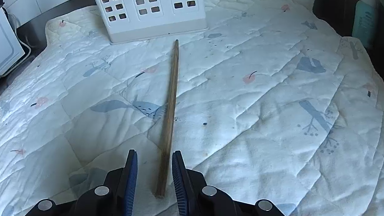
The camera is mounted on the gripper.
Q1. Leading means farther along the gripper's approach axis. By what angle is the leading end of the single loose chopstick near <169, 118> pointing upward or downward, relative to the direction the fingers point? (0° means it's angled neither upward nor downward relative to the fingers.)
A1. 32 deg up

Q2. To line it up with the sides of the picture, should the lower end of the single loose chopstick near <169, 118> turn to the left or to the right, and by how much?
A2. turn it 6 deg right

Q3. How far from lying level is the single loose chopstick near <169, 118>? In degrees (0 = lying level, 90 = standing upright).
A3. 1 deg

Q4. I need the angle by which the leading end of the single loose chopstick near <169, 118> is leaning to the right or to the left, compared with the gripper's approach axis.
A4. 10 deg right

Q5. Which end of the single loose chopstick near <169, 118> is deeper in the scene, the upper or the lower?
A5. upper

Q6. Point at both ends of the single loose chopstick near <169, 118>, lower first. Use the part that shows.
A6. <159, 197> and <176, 40>

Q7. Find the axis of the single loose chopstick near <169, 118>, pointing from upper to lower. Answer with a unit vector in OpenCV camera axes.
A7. [0.00, 0.71, -0.70]

